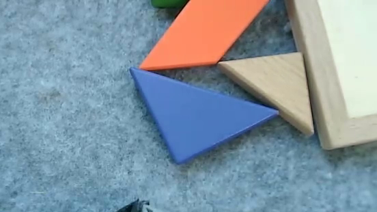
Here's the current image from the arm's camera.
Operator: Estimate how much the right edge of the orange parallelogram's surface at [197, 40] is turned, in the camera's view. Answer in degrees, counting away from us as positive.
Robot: 1
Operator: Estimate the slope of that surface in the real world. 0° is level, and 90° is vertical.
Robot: 16 degrees
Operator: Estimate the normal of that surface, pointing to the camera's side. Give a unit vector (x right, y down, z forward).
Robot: [0.00, 0.00, -1.00]
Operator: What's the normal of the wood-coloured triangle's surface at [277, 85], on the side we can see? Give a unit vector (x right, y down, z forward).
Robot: [-0.01, -0.27, -0.96]
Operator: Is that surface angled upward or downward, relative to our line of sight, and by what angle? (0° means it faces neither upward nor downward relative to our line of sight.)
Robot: 19 degrees upward
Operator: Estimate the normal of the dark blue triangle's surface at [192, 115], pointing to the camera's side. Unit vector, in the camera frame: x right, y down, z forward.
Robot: [0.00, -0.27, -0.96]
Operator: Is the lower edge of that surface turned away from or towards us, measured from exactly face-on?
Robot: Towards us
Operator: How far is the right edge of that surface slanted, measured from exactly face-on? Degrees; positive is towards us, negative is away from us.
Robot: -1
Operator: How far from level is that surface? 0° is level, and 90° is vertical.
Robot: 1 degree
